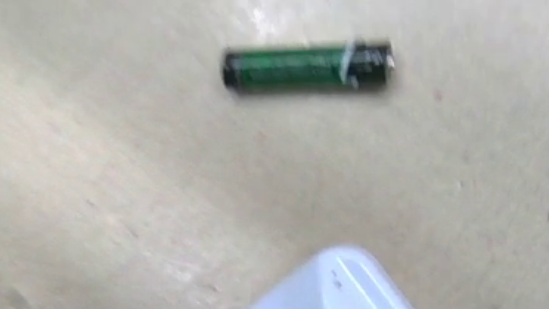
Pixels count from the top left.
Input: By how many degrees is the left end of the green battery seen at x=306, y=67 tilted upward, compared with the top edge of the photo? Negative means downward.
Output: -4
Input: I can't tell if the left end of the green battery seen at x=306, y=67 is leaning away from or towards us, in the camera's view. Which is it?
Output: away from us
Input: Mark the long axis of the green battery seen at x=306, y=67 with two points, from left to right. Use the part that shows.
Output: x=222, y=73 and x=393, y=62
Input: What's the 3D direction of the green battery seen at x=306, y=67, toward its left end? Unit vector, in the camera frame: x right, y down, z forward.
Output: (-0.95, 0.00, 0.30)
